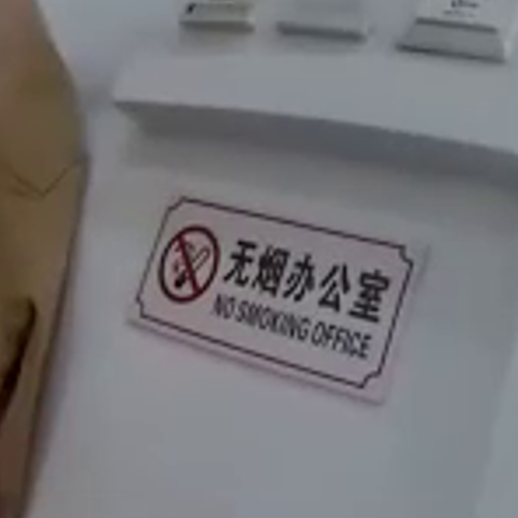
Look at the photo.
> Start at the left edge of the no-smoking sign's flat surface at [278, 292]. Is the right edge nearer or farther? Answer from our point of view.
nearer
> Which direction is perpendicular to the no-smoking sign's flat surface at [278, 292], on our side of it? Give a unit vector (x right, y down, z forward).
(-0.58, -0.26, -0.78)
